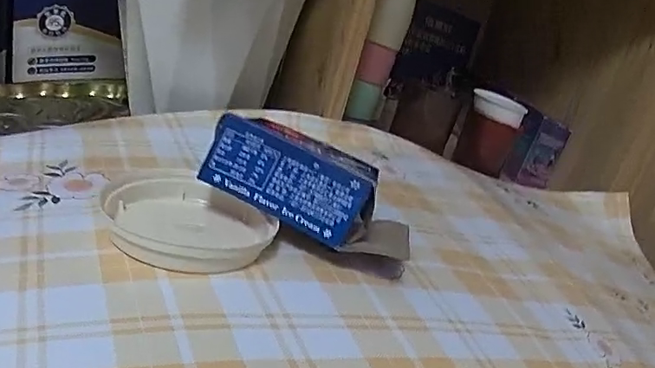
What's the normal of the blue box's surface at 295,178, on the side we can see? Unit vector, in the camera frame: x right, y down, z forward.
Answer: x=-0.05, y=0.00, z=-1.00
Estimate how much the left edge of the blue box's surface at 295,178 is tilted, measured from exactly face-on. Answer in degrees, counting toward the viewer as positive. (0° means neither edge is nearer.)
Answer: -6
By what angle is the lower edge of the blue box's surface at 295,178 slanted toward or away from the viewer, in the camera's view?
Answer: 0 degrees
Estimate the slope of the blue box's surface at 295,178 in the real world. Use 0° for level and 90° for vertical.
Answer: 70 degrees
